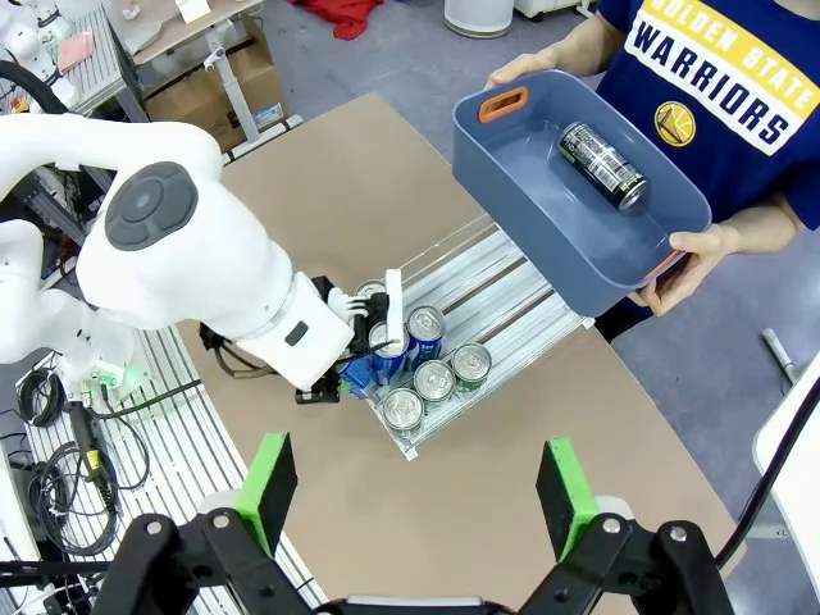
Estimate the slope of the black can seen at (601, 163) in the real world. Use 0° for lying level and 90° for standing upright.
1°

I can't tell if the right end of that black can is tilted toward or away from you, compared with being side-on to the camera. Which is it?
Toward

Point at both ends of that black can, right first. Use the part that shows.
(637, 199) and (565, 129)

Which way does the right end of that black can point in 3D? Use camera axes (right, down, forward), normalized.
[0.56, 0.76, -0.34]

